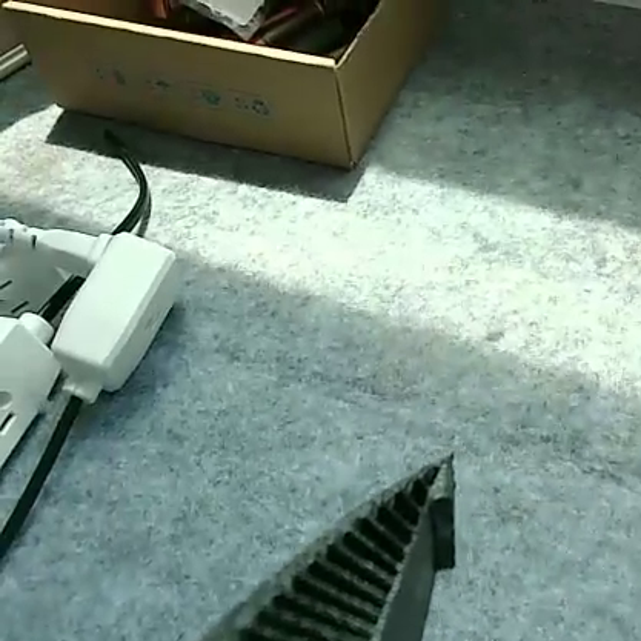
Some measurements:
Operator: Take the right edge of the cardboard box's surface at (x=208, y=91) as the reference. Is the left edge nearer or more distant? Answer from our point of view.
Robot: more distant
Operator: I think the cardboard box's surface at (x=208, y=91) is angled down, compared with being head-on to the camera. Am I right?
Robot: yes
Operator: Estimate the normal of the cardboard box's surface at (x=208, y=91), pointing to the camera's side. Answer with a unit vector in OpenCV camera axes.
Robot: (-0.39, 0.73, -0.55)
